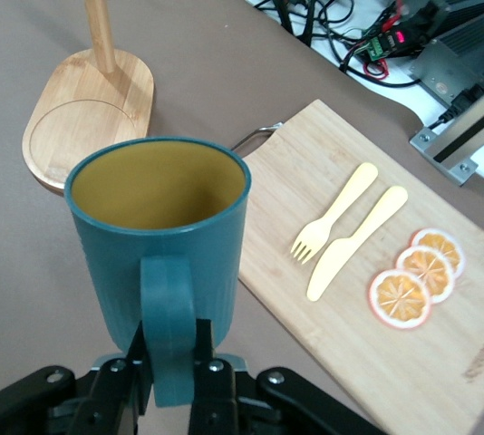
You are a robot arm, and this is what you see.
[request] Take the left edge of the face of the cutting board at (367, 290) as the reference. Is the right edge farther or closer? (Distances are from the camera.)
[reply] Farther
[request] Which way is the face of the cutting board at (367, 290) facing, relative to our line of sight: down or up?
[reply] Up
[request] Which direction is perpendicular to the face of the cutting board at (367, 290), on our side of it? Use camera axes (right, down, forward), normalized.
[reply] (0.18, -0.41, -0.89)
